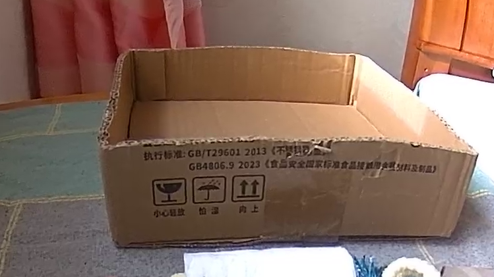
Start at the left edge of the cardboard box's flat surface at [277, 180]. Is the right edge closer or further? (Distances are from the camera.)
further
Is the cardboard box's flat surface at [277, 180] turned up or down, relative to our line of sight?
down
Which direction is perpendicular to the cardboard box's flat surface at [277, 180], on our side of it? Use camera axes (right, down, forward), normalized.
[0.17, 0.43, -0.89]
